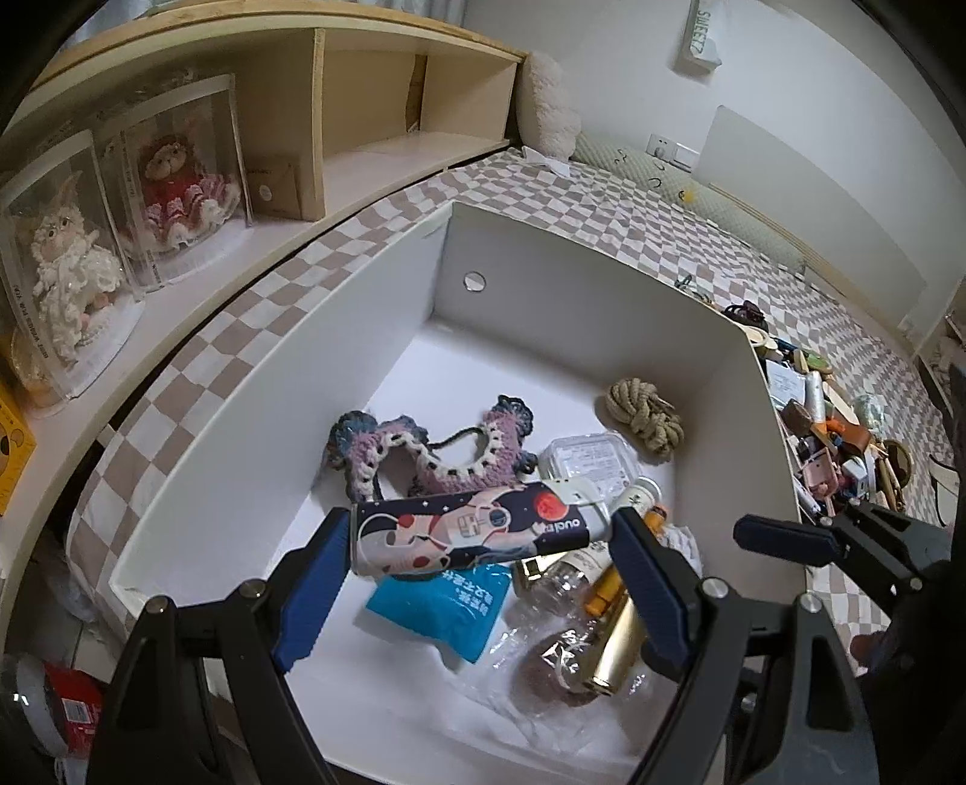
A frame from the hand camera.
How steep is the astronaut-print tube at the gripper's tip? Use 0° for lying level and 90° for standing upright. 10°.
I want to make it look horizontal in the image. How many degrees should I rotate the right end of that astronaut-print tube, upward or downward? Turn it downward by 8°.
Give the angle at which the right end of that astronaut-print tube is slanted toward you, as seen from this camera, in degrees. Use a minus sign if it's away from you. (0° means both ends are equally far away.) -5
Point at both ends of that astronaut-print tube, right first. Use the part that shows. (607, 507) and (349, 542)
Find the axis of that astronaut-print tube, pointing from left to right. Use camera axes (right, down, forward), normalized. (0.99, -0.10, 0.13)
